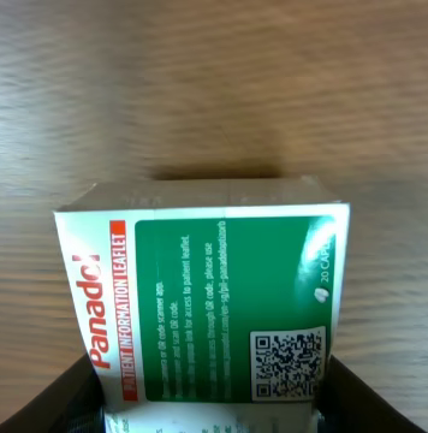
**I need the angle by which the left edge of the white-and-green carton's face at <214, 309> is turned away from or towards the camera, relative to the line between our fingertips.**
Away by 2 degrees.

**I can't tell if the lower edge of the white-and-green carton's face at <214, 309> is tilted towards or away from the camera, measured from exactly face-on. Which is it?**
Away.

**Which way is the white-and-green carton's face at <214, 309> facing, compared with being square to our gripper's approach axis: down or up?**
Up.

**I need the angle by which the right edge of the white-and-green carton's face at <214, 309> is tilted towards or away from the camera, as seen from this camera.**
Towards by 3 degrees.

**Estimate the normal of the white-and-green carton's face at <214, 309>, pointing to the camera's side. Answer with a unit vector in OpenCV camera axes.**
[-0.05, 0.24, -0.97]

